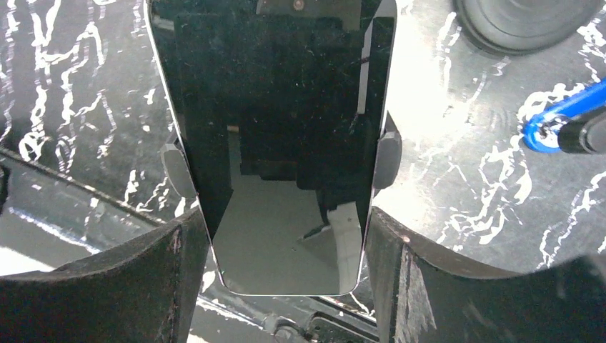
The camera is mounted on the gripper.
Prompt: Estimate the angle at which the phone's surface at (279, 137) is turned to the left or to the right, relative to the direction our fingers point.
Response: to the left by 1 degree

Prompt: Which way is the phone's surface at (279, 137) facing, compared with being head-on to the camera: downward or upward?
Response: downward

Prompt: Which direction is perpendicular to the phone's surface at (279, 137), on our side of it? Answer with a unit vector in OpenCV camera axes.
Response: [0.00, 0.56, -0.83]

